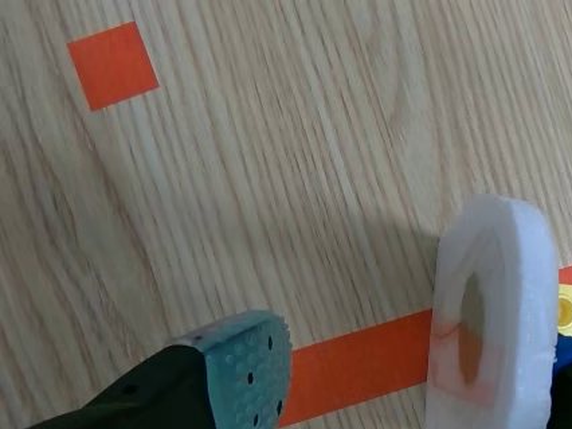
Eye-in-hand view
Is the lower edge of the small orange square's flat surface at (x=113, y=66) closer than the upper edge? yes
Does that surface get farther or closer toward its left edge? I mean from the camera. farther
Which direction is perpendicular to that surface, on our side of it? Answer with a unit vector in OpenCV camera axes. [-0.19, -0.22, -0.96]
